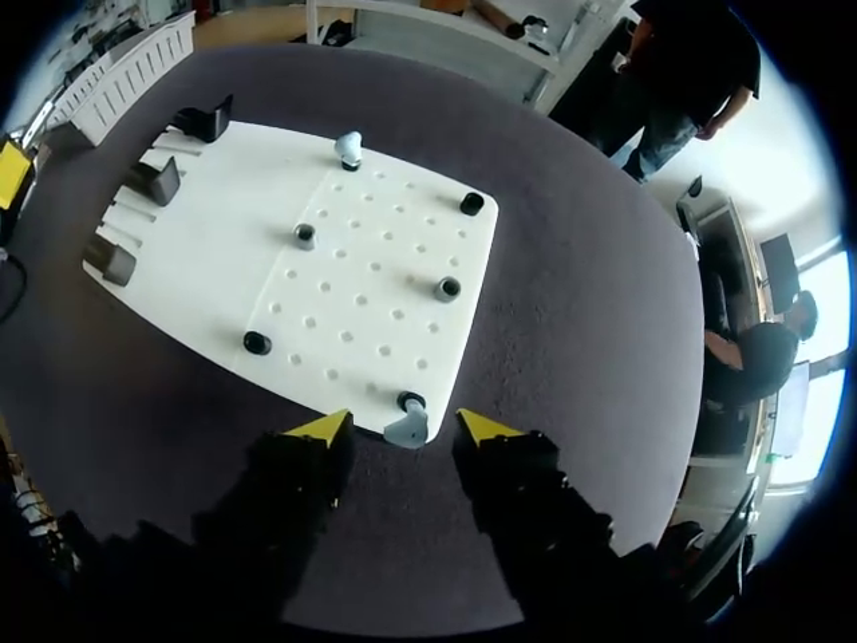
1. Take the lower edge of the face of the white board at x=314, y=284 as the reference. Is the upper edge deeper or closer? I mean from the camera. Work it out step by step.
Normal (right, down, forward): (0.25, -0.18, -0.95)
Result: deeper
